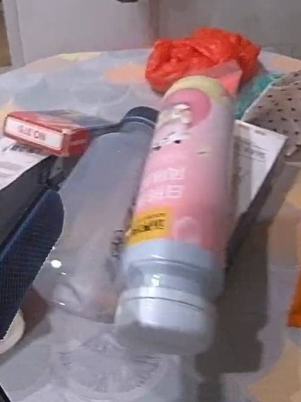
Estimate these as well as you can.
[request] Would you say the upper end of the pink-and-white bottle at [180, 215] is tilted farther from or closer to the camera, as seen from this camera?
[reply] farther
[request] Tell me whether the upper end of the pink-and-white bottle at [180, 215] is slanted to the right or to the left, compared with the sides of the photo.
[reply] right
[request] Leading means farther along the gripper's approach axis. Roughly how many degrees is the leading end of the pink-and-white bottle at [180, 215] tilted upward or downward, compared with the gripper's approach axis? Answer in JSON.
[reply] {"direction": "up", "degrees": 20}
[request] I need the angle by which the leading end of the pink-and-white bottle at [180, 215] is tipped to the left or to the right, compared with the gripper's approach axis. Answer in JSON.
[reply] {"direction": "right", "degrees": 6}
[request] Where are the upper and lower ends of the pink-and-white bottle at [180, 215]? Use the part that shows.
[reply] [205, 76] and [157, 352]
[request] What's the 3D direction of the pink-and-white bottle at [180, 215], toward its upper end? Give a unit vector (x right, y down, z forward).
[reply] x=0.20, y=-0.79, z=0.57
